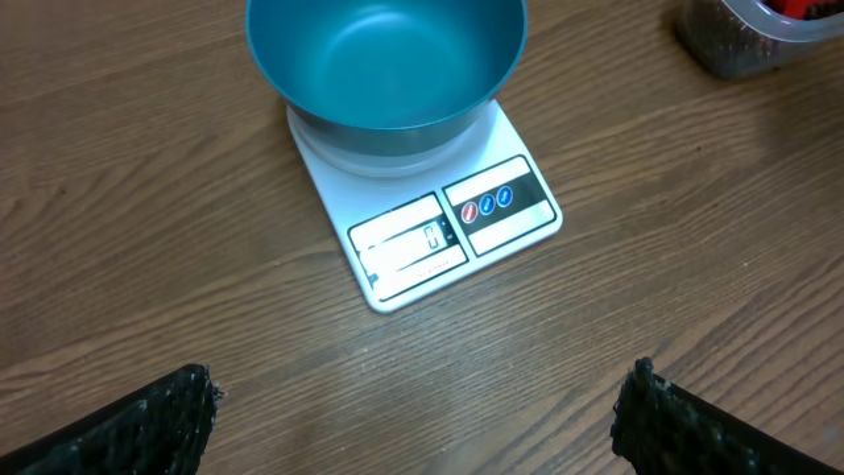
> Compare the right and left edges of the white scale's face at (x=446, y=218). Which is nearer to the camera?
left
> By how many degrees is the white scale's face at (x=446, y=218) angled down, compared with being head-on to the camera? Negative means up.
-16
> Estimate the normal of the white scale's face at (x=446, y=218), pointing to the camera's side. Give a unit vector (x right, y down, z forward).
x=0.09, y=-0.23, z=-0.97
